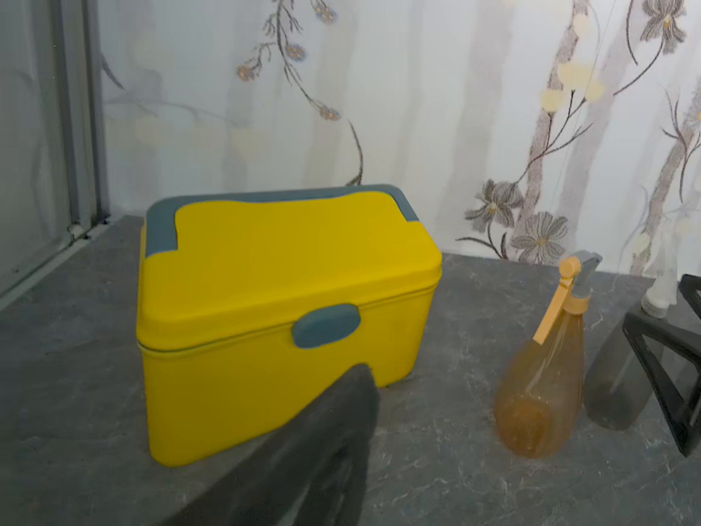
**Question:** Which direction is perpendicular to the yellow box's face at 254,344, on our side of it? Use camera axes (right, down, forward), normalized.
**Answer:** x=0.26, y=0.64, z=-0.72

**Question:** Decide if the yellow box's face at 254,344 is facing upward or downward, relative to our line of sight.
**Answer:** down

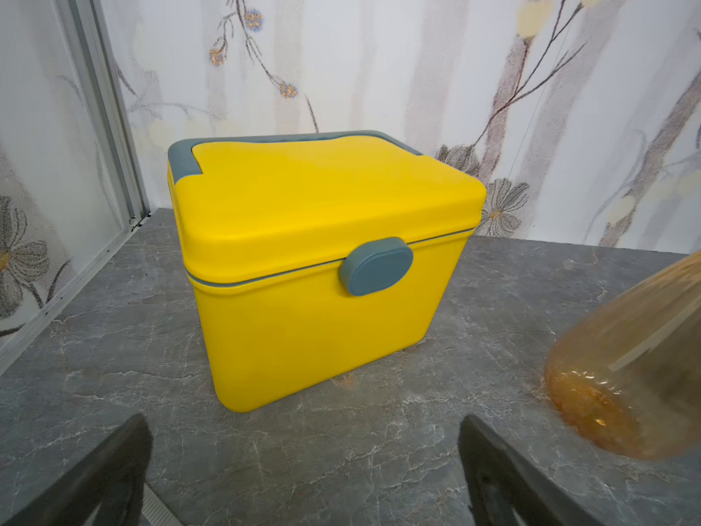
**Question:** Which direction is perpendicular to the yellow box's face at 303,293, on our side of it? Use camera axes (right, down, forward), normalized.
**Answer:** x=0.51, y=0.59, z=-0.63

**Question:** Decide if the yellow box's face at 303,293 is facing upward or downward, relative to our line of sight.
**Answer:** down

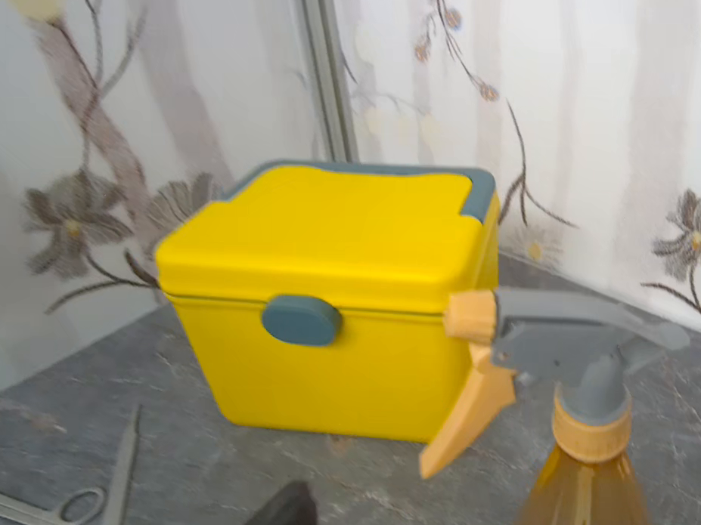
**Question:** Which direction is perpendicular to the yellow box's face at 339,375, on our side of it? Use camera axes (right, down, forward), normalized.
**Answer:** x=-0.37, y=0.56, z=-0.74

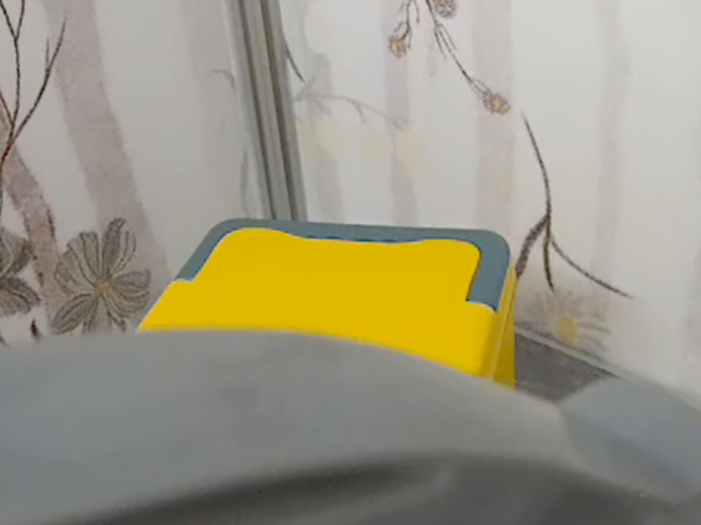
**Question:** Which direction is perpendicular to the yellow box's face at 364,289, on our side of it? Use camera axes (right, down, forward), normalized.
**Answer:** x=-0.10, y=-0.84, z=-0.53

